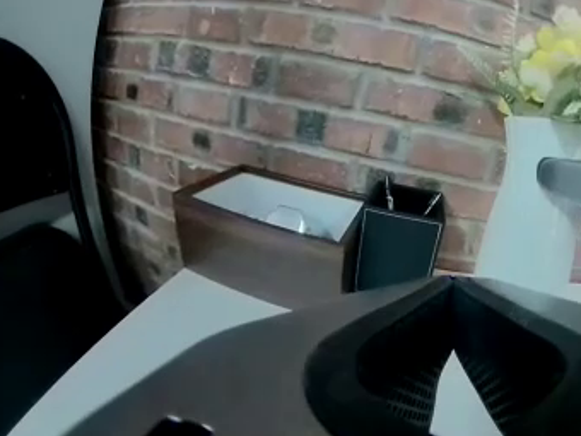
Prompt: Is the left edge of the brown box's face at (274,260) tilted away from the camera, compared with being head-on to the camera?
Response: yes

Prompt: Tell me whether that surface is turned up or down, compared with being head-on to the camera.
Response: down

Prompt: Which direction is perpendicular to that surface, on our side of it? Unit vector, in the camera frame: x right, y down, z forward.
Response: (-0.46, 0.40, -0.79)

